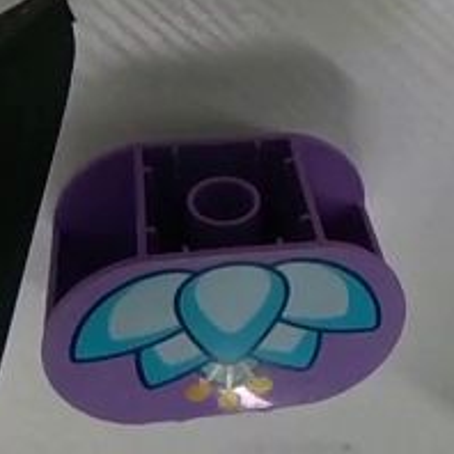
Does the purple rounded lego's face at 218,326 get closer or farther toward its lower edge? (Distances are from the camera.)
farther

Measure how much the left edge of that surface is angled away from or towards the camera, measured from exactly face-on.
towards by 10°

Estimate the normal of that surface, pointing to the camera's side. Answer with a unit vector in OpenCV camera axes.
[0.12, 0.66, -0.74]

